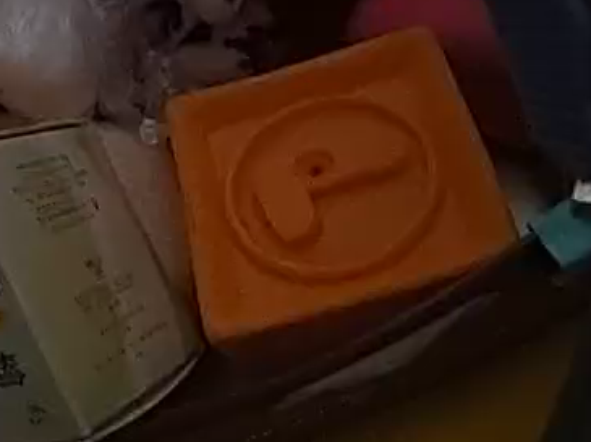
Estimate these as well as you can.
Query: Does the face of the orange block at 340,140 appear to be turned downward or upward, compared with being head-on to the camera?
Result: up
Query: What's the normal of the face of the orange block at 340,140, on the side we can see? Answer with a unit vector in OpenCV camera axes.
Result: [-0.18, -0.36, -0.91]
